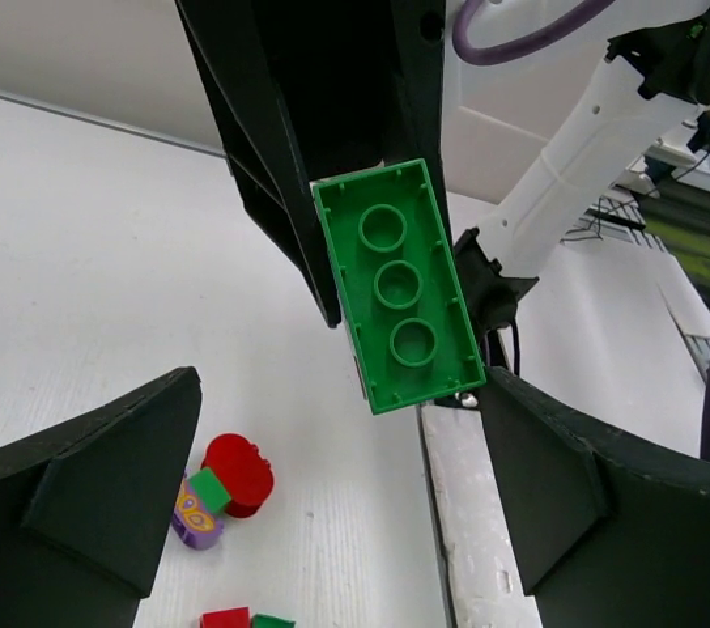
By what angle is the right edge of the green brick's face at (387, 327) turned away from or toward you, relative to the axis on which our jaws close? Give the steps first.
Normal (right, down, forward): [-0.08, -0.15, -0.99]
Line between the fingertips: [1.00, -0.01, 0.00]
Result: 4° toward.

